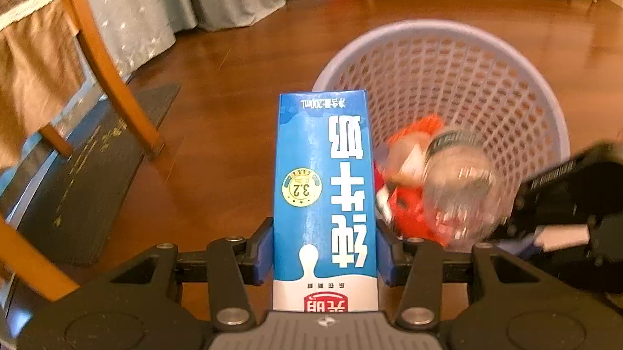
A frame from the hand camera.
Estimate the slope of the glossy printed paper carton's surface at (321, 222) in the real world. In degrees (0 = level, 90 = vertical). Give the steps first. Normal (right, down, forward): (-0.13, -0.32, -0.94)
Up: (-0.16, -0.66, -0.74)
Result: 23°
